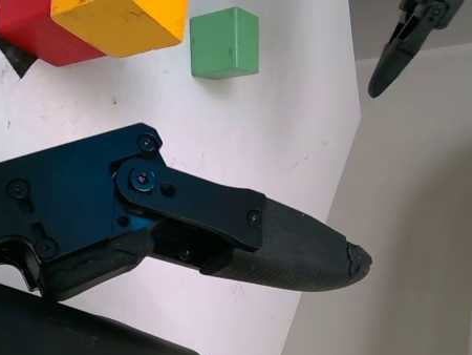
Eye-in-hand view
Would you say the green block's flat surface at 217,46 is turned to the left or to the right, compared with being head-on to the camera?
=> To the left.
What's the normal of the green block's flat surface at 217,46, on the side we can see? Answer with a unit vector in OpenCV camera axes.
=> x=-0.43, y=0.10, z=-0.90
